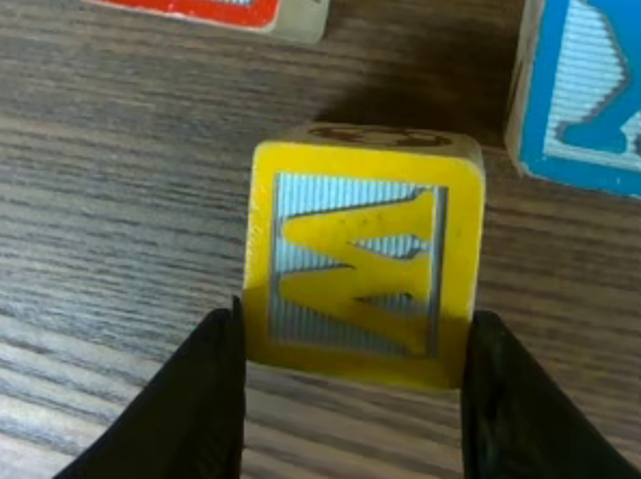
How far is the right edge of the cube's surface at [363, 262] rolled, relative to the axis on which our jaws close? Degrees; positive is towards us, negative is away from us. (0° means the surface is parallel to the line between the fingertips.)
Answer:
7
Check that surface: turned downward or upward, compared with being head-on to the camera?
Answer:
down
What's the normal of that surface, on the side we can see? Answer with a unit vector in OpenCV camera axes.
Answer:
[-0.18, 0.24, -0.95]
